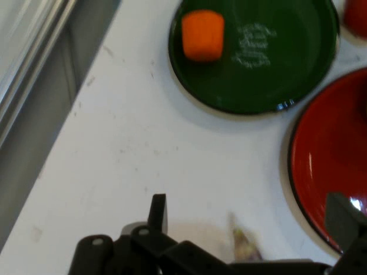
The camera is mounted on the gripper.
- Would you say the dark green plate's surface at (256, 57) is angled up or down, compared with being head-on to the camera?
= up
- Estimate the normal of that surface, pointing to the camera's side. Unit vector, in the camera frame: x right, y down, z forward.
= (-0.19, -0.24, -0.95)
